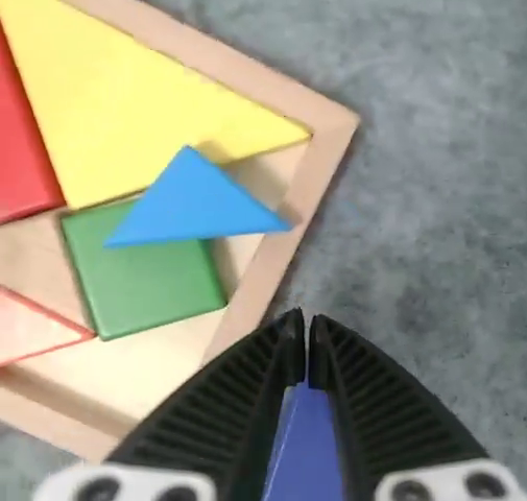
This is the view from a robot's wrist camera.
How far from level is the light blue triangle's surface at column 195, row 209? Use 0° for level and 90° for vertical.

4 deg.

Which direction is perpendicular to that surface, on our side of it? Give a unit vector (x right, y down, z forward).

(-0.06, 0.00, -1.00)

